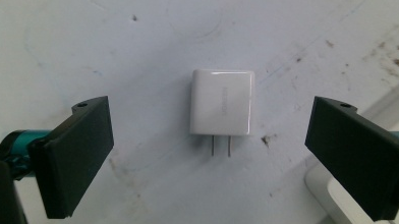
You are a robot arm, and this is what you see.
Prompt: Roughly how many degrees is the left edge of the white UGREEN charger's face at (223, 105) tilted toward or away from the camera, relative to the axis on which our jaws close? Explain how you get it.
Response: Normal (right, down, forward): x=0.01, y=-0.07, z=-1.00
Line between the fingertips: x=1.00, y=0.00, z=0.05
Result: Away by 2°

